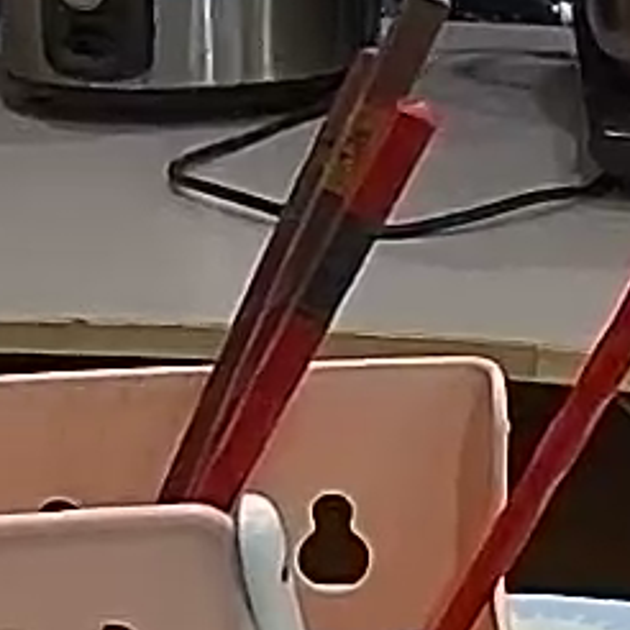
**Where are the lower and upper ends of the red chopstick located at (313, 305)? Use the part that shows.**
(208, 509) and (421, 104)

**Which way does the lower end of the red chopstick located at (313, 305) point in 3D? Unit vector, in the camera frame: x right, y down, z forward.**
x=-0.42, y=0.81, z=0.42

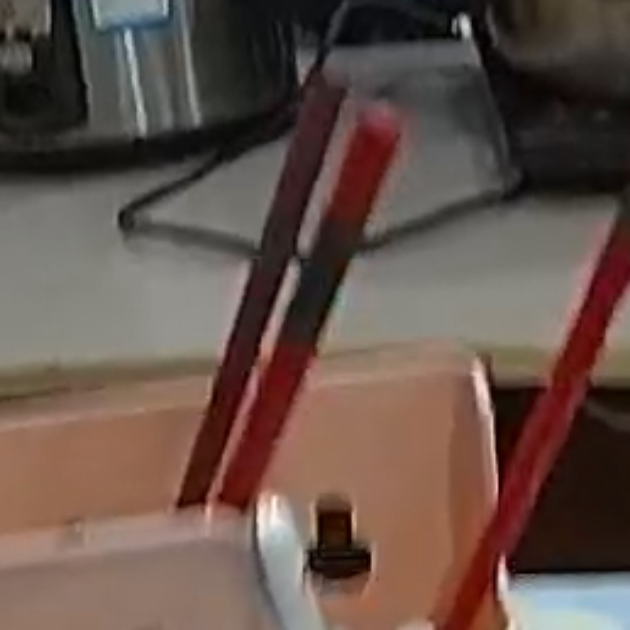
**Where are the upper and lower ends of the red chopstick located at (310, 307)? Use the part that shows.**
(388, 106) and (230, 509)

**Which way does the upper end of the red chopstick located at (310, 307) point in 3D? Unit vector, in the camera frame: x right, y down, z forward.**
x=0.35, y=-0.87, z=-0.36

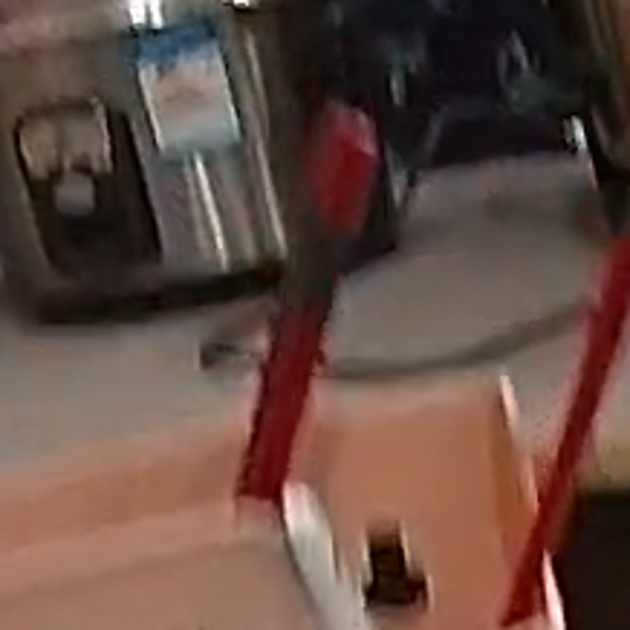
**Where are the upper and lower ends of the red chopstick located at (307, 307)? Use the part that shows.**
(360, 108) and (252, 507)

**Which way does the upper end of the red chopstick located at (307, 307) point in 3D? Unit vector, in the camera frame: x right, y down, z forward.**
x=0.25, y=-0.93, z=-0.28

